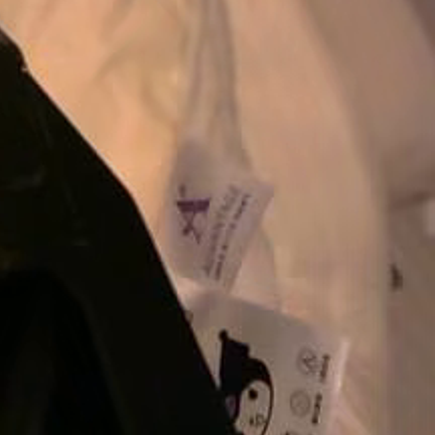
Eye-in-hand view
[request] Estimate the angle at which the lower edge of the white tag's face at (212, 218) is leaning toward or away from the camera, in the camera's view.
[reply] 2° away
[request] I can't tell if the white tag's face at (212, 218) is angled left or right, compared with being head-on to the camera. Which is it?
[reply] right
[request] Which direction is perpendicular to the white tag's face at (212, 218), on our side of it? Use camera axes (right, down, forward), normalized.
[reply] [0.81, 0.01, -0.58]
